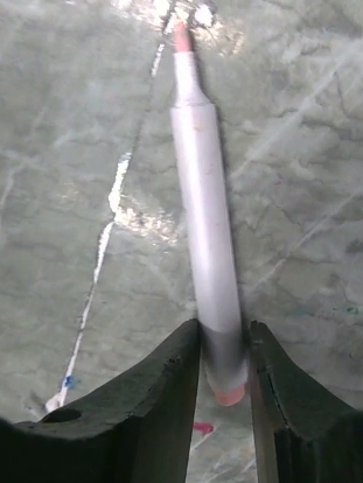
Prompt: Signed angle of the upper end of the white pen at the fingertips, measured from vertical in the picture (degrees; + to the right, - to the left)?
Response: -8

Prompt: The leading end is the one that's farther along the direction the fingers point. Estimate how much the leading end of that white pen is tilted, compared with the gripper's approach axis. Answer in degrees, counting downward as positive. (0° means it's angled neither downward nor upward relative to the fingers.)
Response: -56

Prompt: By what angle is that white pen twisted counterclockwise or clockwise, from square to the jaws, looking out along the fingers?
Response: CCW by 8°

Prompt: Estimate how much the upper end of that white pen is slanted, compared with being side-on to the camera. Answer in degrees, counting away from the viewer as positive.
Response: -10

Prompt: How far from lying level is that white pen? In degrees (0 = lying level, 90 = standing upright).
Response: 3°

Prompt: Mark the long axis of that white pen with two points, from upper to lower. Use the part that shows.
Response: (180, 22) and (231, 405)

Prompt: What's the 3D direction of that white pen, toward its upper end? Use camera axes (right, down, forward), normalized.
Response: (-0.14, -0.97, -0.18)

